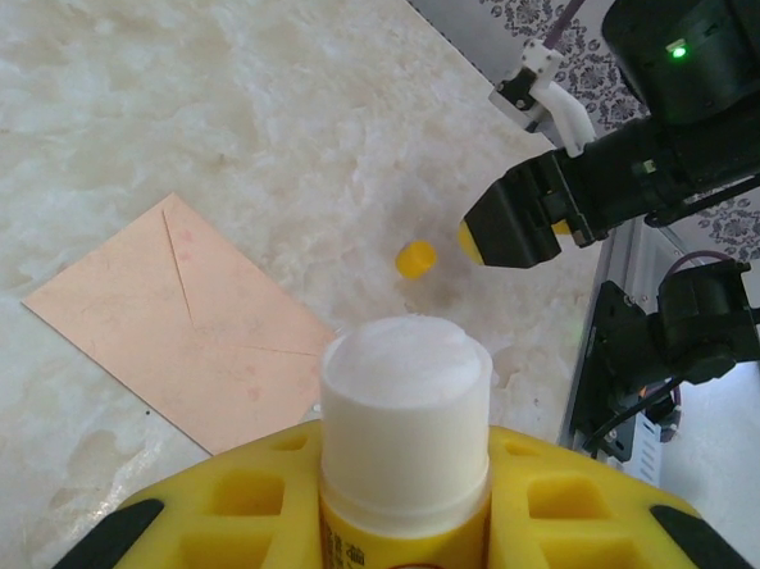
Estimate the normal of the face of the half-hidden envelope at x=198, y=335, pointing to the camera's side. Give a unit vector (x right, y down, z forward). [0.49, -0.40, -0.77]
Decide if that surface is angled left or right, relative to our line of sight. Right
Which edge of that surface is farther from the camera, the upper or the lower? Upper
